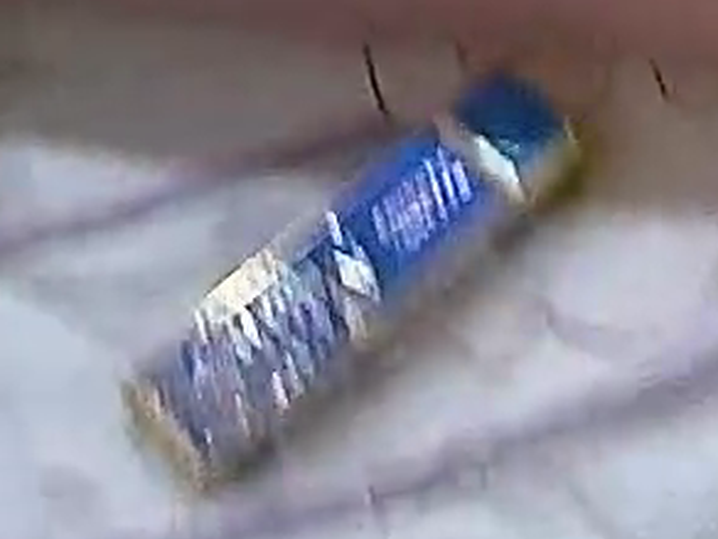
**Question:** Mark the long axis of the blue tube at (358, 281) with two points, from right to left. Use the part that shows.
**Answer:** (558, 107) and (151, 442)

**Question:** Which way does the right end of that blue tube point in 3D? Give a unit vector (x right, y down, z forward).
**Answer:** [0.74, -0.67, -0.02]

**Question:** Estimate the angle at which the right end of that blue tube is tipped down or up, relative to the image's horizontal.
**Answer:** up by 39 degrees

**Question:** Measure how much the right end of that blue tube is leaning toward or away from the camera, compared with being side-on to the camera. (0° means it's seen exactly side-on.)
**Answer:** toward the camera by 1 degree

